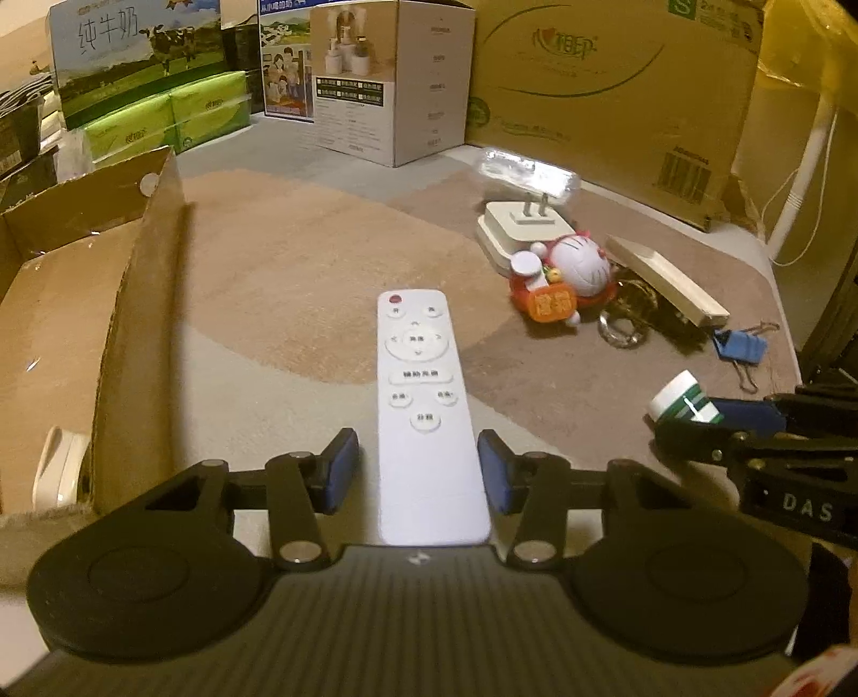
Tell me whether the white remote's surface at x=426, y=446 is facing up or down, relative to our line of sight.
up
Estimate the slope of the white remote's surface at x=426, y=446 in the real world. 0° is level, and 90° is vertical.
5°
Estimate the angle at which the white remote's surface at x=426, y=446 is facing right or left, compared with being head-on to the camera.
right by 1°
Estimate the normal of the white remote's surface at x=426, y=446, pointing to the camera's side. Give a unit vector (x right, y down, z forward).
x=0.02, y=-0.73, z=-0.68
